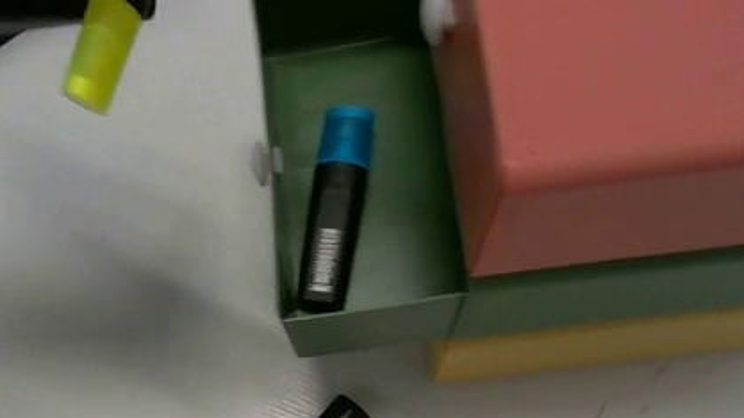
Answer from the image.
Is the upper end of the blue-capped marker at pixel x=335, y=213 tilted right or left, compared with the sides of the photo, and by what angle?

10° right

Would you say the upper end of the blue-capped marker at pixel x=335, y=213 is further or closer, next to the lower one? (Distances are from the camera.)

Further

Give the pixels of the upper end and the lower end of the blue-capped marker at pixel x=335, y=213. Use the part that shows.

x=354, y=105 and x=317, y=313

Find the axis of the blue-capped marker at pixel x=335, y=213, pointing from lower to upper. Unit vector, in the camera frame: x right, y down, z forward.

[0.14, -0.88, 0.45]

